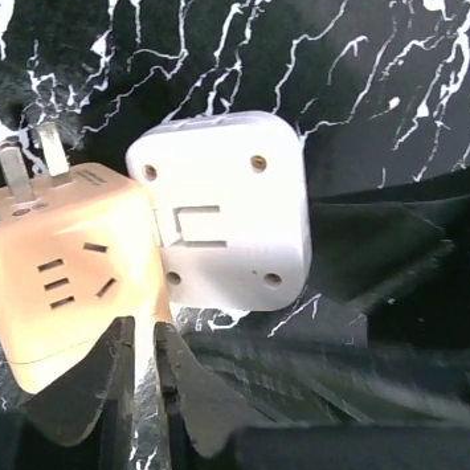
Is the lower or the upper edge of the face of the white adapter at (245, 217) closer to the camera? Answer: the upper edge
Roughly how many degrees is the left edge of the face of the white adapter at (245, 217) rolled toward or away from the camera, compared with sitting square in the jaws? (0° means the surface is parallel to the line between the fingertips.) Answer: away from the camera by 25°
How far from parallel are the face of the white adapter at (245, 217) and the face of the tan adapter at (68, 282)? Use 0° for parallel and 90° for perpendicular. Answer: 49°
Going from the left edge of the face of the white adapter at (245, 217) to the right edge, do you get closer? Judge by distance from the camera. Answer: yes
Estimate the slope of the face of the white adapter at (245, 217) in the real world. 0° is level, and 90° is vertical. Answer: 49°
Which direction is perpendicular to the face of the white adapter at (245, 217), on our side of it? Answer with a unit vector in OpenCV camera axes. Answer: [-0.30, 0.41, -0.86]
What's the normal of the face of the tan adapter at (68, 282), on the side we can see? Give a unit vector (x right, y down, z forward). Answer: [0.50, 0.19, -0.85]
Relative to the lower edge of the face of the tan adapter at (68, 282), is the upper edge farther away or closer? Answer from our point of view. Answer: closer
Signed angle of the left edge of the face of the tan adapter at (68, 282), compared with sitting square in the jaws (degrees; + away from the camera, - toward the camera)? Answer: -21
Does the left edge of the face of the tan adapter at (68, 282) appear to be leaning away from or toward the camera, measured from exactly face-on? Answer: toward the camera
